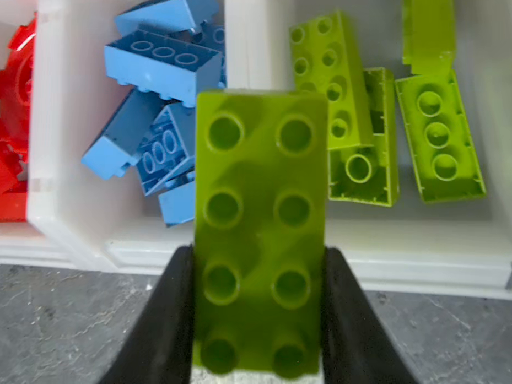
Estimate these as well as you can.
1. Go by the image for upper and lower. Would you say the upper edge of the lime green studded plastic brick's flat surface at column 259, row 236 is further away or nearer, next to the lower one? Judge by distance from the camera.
nearer
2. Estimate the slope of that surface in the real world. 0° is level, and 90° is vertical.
18°
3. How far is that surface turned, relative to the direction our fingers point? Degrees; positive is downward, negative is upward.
-29
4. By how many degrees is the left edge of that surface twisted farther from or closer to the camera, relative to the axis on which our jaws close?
2° farther
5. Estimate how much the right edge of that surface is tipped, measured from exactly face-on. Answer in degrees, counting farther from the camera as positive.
-1
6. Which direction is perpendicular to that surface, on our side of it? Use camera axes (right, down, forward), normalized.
(-0.03, 0.29, -0.96)
